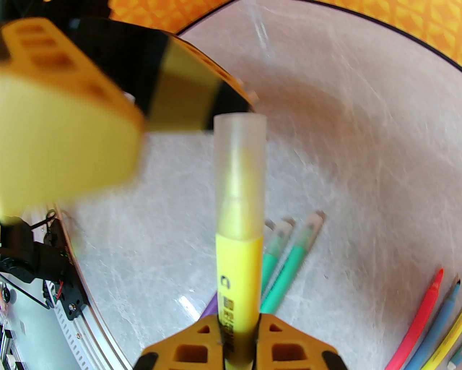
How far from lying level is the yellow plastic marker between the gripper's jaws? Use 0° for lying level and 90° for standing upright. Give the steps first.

Ends: lower (238, 369); upper (240, 113)
Axis, upper to lower (right, down, forward): x=0.00, y=1.00, z=0.09
Up: x=-0.31, y=-0.41, z=-0.86
Result: 29 degrees

